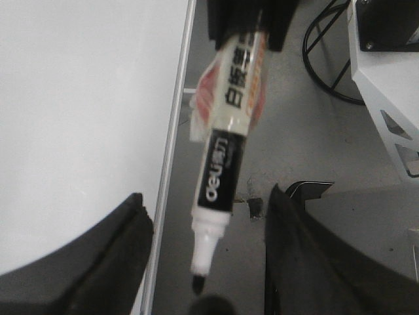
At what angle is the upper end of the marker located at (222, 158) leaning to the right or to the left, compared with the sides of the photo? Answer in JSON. {"direction": "right", "degrees": 12}
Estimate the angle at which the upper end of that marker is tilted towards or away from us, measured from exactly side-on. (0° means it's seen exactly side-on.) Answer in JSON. {"direction": "away", "degrees": 2}
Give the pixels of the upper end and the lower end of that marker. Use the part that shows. (250, 29) and (193, 292)
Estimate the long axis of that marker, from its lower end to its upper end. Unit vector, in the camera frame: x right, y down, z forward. x=0.22, y=-0.98, z=0.02
